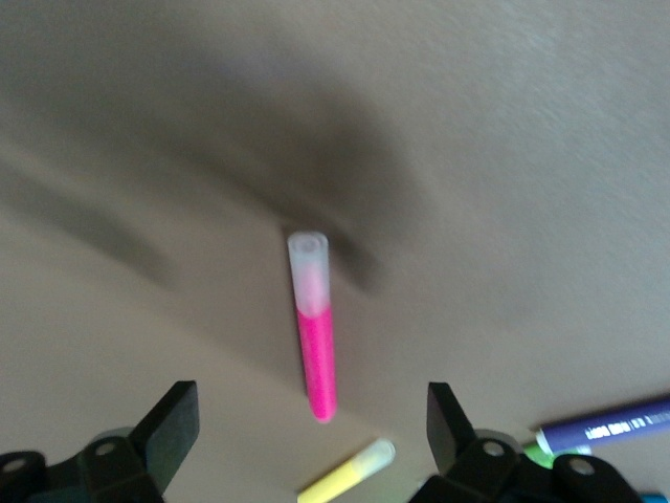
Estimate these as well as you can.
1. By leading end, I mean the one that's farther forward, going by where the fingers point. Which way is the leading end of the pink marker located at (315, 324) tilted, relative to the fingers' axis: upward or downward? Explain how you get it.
Ends: lower (325, 422); upper (305, 231)
Axis, upper to lower (right, down, forward): x=0.03, y=0.77, z=0.64
Fingers: x=0.01, y=-0.08, z=1.00
Result: downward
